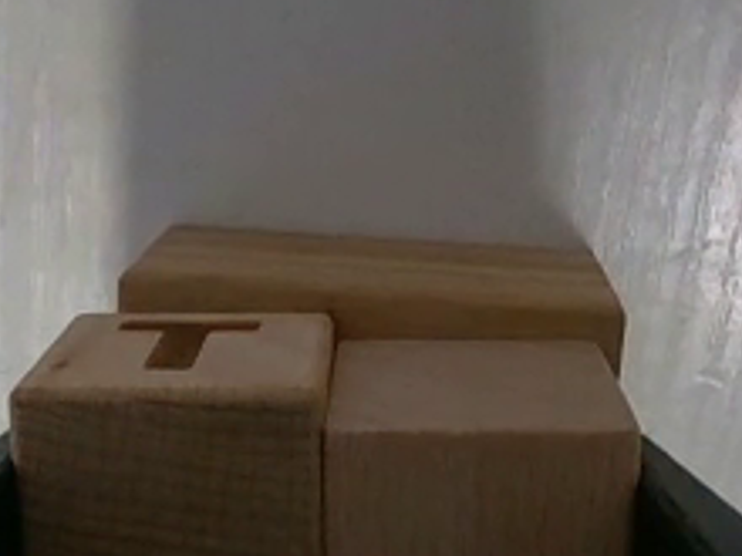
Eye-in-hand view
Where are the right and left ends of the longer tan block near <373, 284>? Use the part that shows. <625, 310> and <121, 258>
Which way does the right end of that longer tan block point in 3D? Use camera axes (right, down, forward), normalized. x=0.99, y=0.10, z=-0.10
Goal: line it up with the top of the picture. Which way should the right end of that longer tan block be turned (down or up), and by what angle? Turn it 6 deg up.
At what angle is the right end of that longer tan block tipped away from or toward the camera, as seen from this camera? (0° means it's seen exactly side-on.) 6 deg toward the camera.
